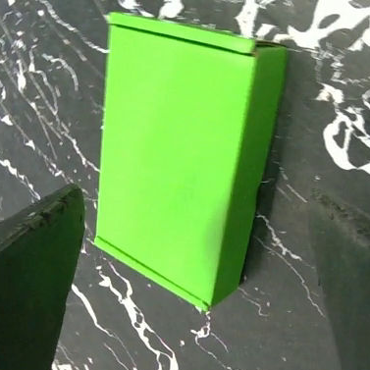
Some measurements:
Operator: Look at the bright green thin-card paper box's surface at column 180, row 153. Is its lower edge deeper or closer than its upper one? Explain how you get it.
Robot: Normal (right, down, forward): [-0.61, 0.26, -0.75]
Result: deeper
